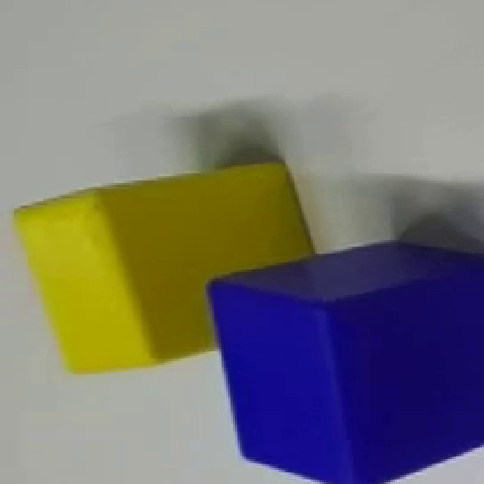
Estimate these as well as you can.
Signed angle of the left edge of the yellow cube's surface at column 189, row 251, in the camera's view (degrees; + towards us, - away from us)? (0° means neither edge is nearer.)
23
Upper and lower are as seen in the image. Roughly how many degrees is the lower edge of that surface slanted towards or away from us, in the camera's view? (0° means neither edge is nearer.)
Towards by 9°
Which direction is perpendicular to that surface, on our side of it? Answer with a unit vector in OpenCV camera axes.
[0.42, -0.16, -0.89]
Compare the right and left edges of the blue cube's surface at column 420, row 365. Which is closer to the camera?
Left
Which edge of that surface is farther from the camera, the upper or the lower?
Lower
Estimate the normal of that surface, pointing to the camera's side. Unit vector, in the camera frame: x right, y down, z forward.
[0.46, 0.08, -0.88]
